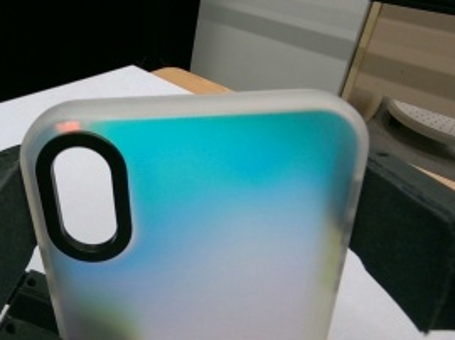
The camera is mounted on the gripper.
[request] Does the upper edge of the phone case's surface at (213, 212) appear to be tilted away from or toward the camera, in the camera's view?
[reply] Toward
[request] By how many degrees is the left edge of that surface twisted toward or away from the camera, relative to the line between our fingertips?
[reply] 1 degree toward
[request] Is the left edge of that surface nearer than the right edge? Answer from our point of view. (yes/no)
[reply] Yes
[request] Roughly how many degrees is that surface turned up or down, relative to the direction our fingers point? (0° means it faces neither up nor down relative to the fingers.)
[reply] 6 degrees down
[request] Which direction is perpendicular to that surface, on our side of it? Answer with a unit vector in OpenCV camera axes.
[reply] [0.20, 0.48, -0.86]
